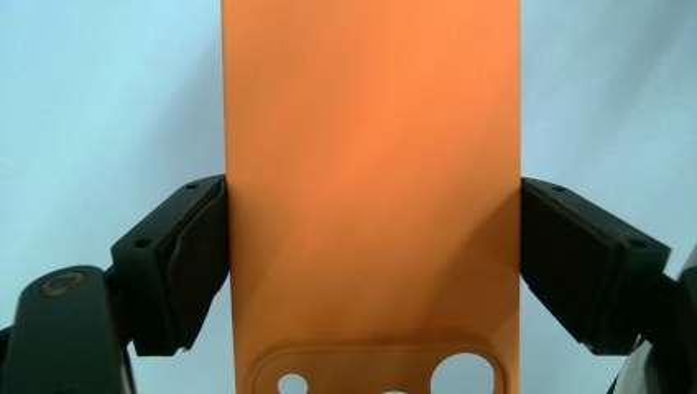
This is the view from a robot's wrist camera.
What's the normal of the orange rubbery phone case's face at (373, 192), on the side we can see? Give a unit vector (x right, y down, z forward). (0.03, 0.05, -1.00)
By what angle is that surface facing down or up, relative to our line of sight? Down by 2 degrees
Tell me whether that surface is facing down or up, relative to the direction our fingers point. Up
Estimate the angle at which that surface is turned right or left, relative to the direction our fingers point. Right by 2 degrees
